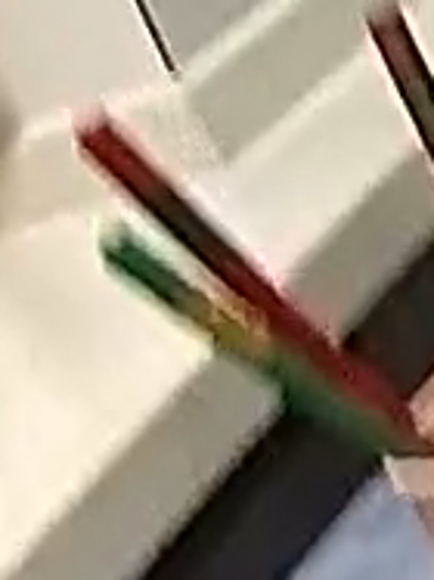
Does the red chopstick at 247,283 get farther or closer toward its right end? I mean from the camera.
farther
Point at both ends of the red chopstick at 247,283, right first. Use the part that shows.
421,443 and 78,119
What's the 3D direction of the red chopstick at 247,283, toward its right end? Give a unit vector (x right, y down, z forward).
(0.71, 0.65, 0.27)
